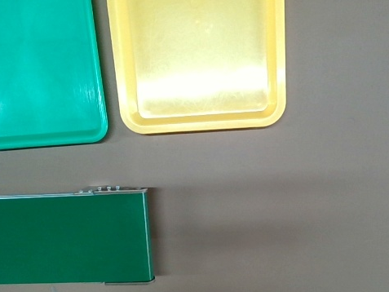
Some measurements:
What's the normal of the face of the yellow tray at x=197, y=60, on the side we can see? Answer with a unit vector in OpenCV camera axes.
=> [-0.10, 0.07, -0.99]
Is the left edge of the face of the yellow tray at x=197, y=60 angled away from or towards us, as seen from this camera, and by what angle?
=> 5° away
